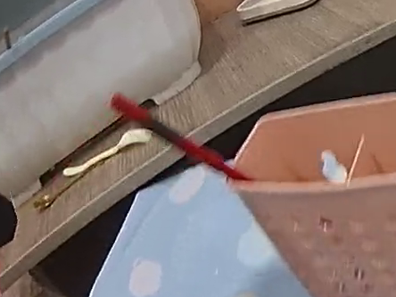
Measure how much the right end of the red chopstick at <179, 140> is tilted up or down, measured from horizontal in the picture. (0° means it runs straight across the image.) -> Down by 32°
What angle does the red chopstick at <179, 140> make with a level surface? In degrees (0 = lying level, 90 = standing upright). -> 67°
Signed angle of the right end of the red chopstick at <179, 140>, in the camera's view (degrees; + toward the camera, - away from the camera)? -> -21
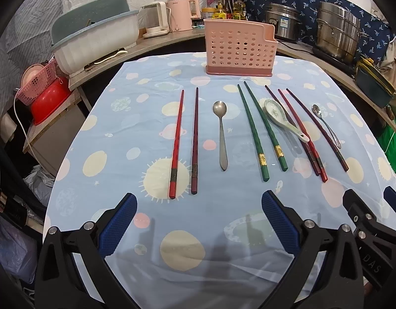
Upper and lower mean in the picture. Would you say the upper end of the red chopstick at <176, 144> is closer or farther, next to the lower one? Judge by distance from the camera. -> Farther
